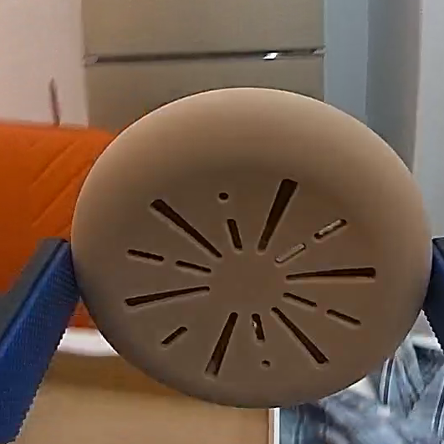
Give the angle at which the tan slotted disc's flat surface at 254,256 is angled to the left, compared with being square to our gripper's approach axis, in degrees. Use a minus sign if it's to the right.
4

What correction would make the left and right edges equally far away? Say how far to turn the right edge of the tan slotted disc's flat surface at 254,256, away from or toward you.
turn it away from me by 4 degrees

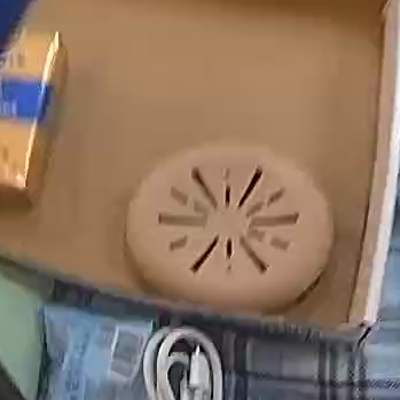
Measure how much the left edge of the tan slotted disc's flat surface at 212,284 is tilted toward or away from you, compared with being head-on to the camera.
away by 5 degrees

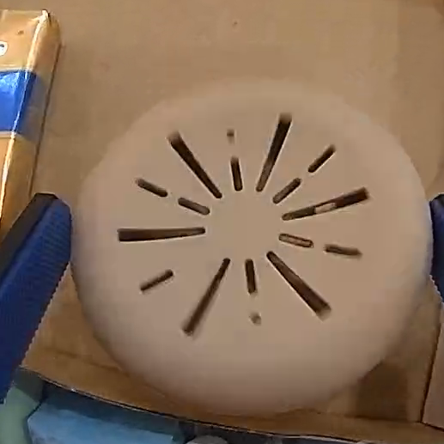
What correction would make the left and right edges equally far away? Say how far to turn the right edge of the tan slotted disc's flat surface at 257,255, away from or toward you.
turn it away from me by 6 degrees

